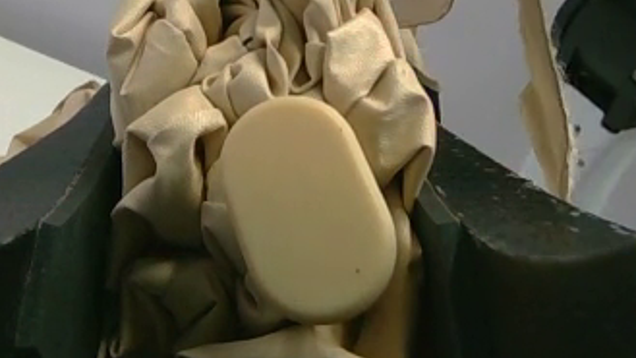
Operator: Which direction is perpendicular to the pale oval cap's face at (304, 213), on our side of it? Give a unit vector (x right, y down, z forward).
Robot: x=0.13, y=-0.18, z=-0.97
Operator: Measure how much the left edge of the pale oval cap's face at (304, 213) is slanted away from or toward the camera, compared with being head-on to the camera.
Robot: Toward by 7°.
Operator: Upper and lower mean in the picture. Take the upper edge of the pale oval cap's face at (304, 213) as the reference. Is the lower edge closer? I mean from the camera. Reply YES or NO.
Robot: YES
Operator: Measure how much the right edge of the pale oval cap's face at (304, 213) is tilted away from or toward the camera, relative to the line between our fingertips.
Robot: Away by 4°.
